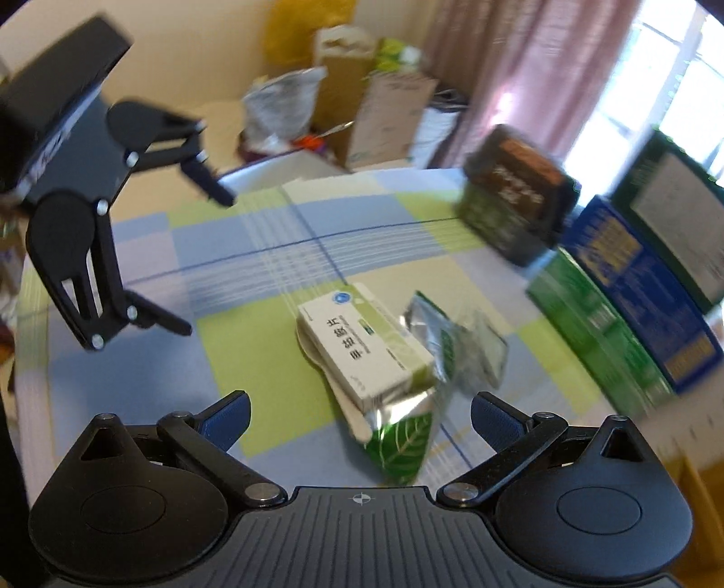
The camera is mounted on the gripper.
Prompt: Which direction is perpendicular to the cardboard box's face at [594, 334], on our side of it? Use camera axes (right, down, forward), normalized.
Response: (-0.82, 0.23, -0.52)

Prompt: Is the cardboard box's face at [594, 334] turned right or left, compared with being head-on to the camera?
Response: left

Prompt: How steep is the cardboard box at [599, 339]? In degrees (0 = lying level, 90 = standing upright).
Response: 0°

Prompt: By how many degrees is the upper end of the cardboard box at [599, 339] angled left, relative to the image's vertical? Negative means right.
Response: 37

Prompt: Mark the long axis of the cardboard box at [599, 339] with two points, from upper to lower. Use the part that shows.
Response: [539, 268] and [651, 415]

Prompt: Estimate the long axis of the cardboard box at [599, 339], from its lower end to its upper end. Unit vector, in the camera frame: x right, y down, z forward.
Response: (-0.51, -0.72, 0.48)

